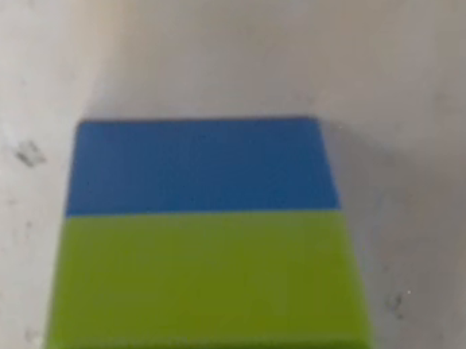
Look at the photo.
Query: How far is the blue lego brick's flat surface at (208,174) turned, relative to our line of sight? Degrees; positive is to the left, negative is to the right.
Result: 0
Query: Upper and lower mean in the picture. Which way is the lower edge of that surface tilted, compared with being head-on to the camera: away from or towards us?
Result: Towards
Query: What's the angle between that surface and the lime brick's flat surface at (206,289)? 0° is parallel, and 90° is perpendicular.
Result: 8°
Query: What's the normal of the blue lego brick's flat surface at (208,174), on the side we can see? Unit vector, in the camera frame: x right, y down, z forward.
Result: x=0.01, y=-0.85, z=-0.52
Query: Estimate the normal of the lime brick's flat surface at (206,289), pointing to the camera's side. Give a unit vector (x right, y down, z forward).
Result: x=0.02, y=-0.77, z=-0.63
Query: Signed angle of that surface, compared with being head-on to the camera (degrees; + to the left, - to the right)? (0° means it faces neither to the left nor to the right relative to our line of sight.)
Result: 0
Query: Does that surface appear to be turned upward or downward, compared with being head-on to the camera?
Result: Up
